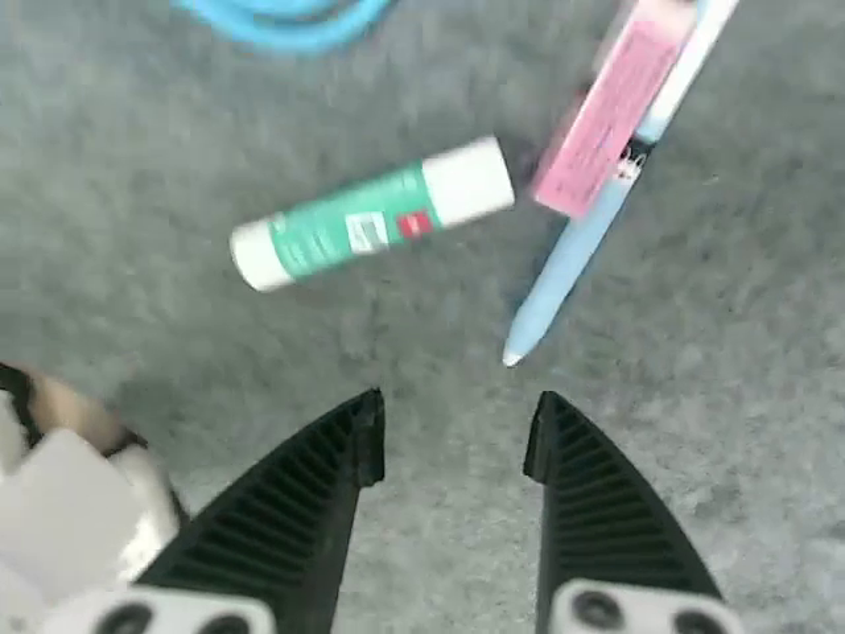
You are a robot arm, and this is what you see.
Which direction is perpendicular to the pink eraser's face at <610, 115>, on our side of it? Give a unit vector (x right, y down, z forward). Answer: (-0.19, 0.24, -0.95)
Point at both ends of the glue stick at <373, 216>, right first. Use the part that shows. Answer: <506, 166> and <237, 267>
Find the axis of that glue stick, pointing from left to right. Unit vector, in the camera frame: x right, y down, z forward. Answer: (0.93, -0.33, -0.14)
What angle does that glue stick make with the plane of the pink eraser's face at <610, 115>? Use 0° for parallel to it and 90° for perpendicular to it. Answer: 7 degrees
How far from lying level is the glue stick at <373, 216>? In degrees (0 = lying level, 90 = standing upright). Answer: 1 degree
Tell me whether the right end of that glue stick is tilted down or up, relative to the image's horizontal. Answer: Up
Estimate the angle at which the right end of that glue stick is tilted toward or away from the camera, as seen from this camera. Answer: 10 degrees toward
